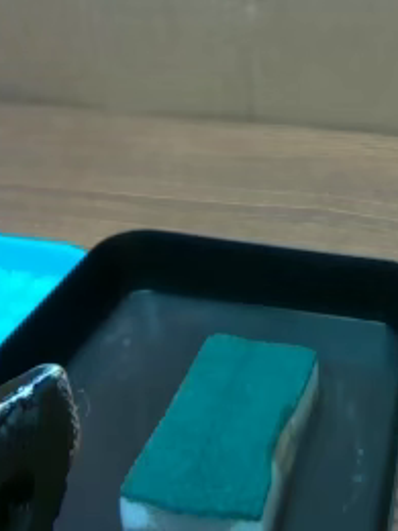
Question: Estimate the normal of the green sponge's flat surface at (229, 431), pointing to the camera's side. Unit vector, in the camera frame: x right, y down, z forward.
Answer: x=-0.09, y=-0.83, z=-0.56

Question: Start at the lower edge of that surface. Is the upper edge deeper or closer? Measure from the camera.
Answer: Deeper

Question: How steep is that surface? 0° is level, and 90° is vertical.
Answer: 1°

